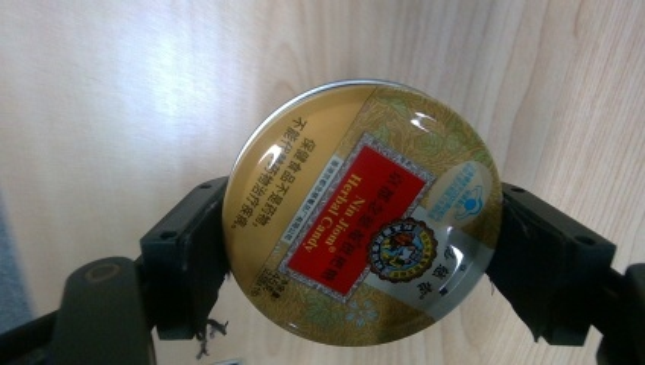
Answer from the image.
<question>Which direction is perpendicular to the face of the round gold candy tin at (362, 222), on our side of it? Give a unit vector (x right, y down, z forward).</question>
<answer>[0.05, 0.28, -0.96]</answer>
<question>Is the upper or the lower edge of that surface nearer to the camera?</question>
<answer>the upper edge</answer>
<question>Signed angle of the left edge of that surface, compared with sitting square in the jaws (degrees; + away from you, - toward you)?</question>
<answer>-2</answer>
